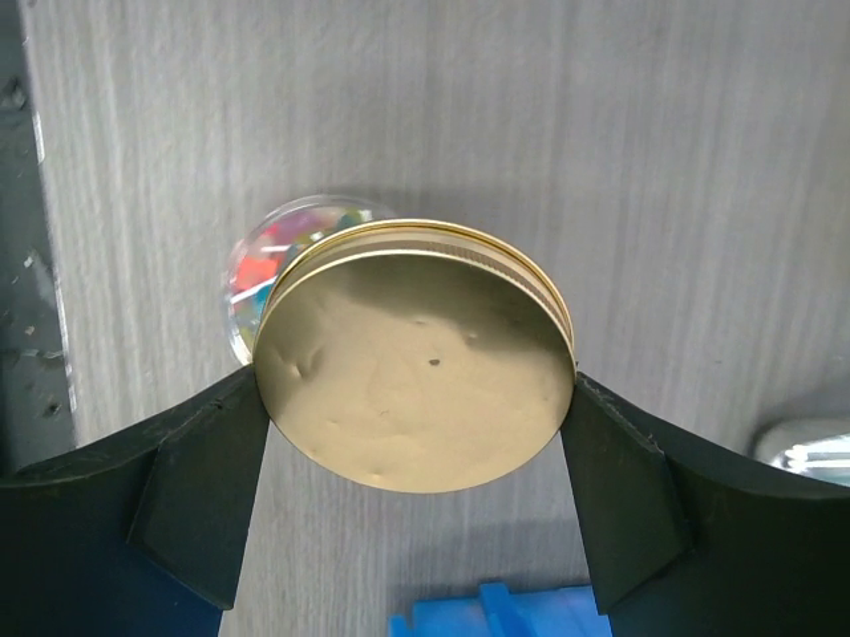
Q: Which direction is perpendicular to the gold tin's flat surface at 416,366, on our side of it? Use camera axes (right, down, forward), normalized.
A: x=-0.04, y=0.46, z=-0.89
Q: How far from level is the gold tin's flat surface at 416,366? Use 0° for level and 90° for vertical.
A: 18 degrees
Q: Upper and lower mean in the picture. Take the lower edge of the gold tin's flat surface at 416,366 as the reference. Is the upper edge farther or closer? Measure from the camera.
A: Closer
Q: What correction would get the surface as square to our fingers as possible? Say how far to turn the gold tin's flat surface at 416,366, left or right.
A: Turn it right by 2 degrees
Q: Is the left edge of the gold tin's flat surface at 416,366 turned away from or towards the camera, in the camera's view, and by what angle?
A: Away by 4 degrees
